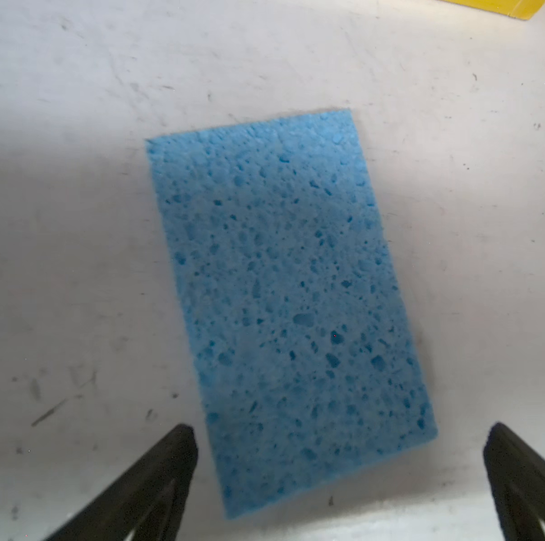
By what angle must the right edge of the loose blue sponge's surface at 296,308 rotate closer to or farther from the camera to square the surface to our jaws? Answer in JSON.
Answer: {"turn": "closer", "degrees": 10}
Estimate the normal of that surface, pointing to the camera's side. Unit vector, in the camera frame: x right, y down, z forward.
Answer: (-0.03, -0.11, -0.99)
